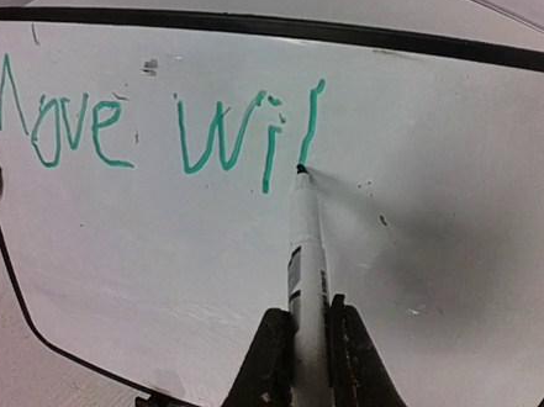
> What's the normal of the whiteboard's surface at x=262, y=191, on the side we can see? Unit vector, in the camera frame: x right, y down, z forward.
x=-0.28, y=0.47, z=-0.84
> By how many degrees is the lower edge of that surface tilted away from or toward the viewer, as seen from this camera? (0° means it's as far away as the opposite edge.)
28° away
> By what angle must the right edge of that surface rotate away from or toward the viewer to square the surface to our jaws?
Turn it 12° away from the viewer
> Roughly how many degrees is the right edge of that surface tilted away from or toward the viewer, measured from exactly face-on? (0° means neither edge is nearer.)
19° toward
